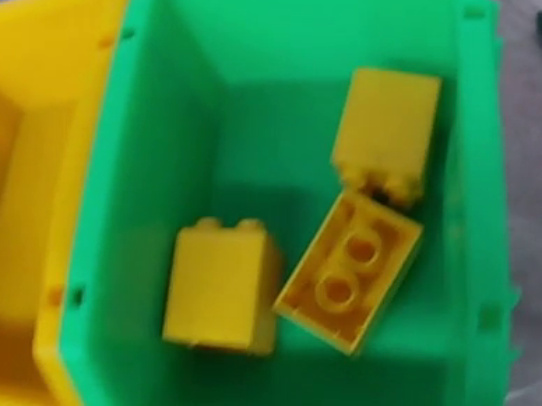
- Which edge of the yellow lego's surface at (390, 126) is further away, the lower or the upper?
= Upper.
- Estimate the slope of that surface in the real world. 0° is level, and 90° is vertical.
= 3°.
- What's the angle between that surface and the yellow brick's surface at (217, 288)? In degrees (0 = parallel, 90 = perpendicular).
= 3°.
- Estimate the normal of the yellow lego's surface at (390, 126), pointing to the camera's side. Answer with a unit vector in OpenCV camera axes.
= (-0.26, -0.29, -0.92)
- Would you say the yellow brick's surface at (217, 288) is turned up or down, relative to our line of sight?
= Up.
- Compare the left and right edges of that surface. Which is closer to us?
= Right.
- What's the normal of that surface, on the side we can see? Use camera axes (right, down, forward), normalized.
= (-0.25, -0.34, -0.91)
